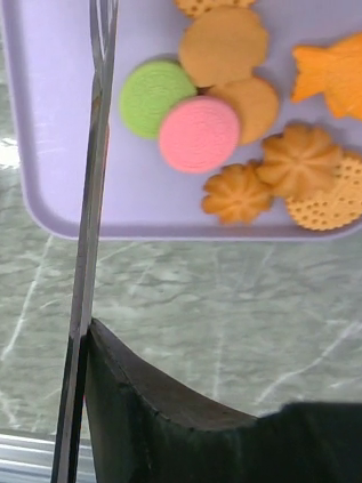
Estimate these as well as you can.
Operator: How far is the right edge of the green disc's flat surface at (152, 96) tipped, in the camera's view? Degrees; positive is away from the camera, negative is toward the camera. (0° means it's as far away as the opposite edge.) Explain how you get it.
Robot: Normal (right, down, forward): (0.00, 0.47, -0.88)
Result: -2
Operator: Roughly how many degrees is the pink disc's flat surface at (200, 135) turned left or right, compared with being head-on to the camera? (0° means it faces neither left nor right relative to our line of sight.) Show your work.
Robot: Normal (right, down, forward): (0.04, 0.51, -0.86)
Result: 5° right
